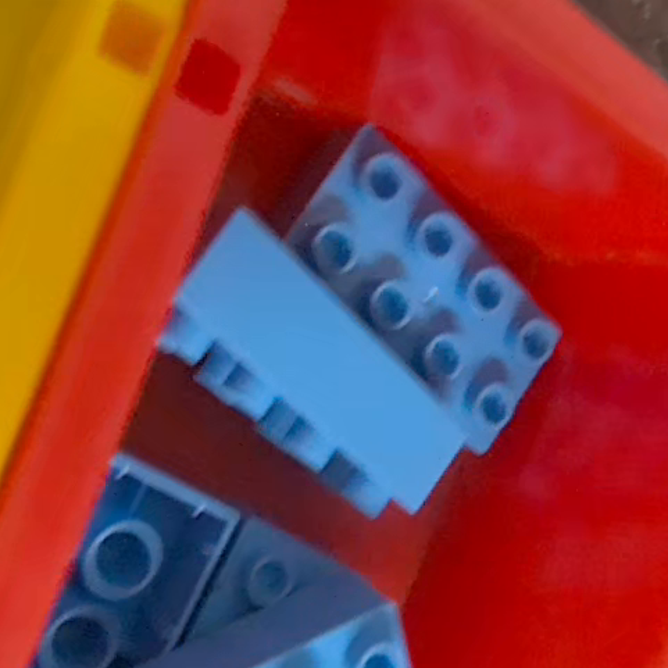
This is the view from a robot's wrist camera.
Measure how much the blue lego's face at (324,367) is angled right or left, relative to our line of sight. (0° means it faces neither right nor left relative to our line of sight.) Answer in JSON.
{"direction": "right", "degrees": 24}
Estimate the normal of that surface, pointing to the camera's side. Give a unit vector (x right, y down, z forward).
[0.40, 0.13, -0.91]
